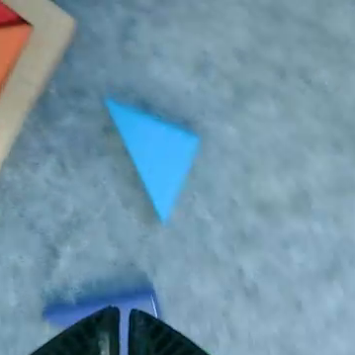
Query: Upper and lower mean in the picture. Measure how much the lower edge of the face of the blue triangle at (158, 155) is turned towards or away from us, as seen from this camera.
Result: 12 degrees away
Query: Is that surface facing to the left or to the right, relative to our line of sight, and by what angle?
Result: 0 degrees
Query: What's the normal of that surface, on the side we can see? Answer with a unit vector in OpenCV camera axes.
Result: x=0.03, y=0.25, z=-0.97
